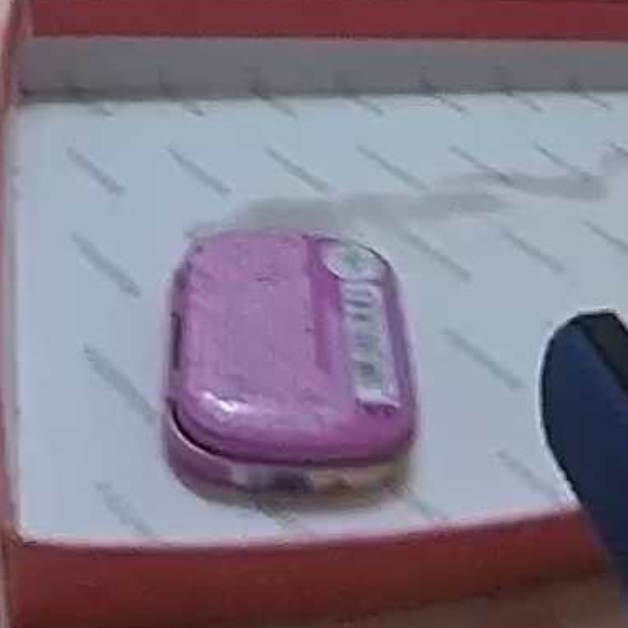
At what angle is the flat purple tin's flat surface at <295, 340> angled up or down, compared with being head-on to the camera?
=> up by 41 deg
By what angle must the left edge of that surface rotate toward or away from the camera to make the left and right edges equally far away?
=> turn it away from the camera by 9 deg
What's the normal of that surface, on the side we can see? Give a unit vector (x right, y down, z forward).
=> x=0.13, y=-0.67, z=-0.73
